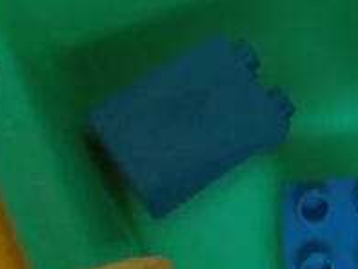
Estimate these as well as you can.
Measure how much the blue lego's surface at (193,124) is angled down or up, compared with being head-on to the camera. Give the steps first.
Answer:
Normal (right, down, forward): x=-0.04, y=-0.18, z=-0.98
Result: Up by 11 degrees
